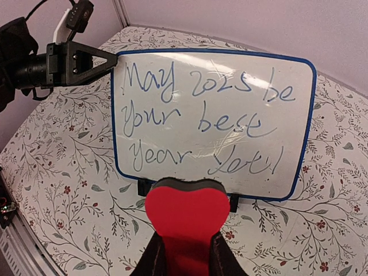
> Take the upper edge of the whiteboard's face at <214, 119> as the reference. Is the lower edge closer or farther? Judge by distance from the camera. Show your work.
Normal (right, down, forward): [-0.27, 0.28, -0.92]
Result: Farther.
